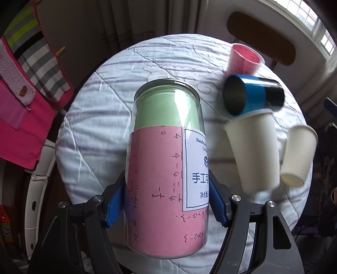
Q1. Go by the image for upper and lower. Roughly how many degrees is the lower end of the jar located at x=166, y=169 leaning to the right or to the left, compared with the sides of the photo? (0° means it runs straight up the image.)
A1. Left by 1 deg

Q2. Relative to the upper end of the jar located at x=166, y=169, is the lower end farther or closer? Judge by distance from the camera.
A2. Closer

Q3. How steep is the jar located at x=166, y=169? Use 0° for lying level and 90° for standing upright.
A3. 2 deg

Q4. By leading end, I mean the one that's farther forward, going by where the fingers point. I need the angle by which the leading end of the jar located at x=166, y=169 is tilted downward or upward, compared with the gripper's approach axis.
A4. Up by 52 deg

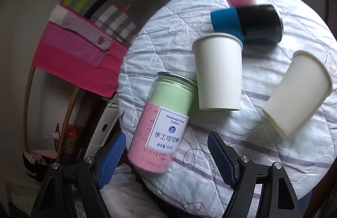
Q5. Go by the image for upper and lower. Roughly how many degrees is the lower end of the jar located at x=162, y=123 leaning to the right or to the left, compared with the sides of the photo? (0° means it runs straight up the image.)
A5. Left by 17 deg

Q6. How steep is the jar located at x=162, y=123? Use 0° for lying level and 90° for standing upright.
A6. 1 deg

